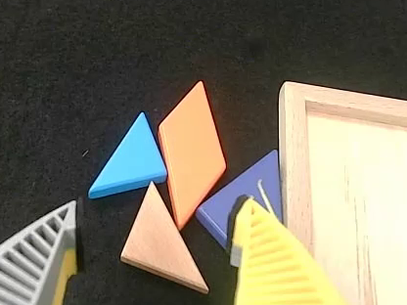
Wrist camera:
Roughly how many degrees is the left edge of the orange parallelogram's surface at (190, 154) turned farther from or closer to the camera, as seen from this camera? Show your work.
Normal (right, down, forward): x=0.21, y=-0.45, z=-0.86
Result: 12 degrees closer
